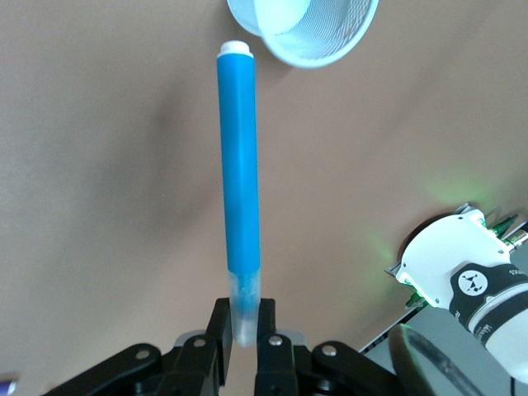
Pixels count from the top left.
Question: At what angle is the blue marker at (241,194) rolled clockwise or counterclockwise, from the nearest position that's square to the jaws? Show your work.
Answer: Ends: lower (244,346); upper (237,40)
Axis, upper to lower (right, down, forward): x=0.01, y=0.97, z=0.24
Fingers: x=0.00, y=-0.11, z=0.99
Result: 0 deg.

